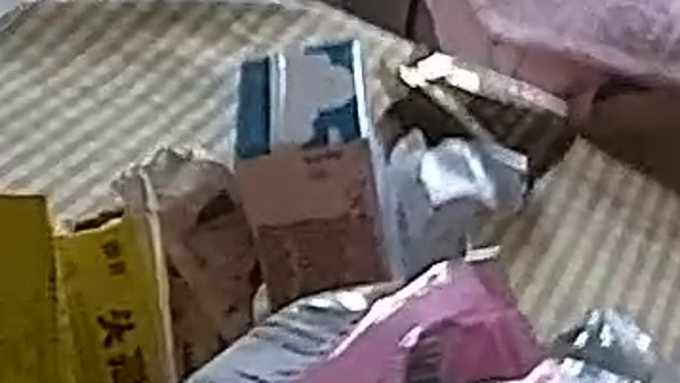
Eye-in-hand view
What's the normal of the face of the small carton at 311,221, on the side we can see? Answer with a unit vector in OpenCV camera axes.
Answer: x=-0.02, y=0.49, z=-0.87
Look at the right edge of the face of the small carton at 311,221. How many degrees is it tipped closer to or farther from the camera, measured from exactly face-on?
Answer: closer to the camera by 3 degrees
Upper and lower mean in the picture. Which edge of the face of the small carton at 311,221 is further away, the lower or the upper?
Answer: the lower edge
